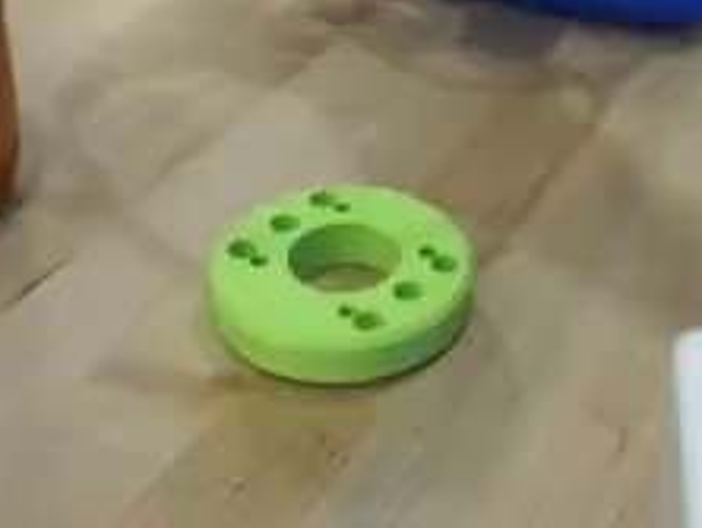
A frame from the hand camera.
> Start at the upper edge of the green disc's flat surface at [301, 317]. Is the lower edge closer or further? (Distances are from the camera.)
Closer
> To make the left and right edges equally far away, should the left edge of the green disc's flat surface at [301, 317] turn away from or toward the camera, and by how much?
Turn it toward the camera by 6°
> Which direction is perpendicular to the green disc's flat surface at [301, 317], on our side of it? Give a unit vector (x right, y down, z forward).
x=-0.04, y=-0.76, z=-0.65
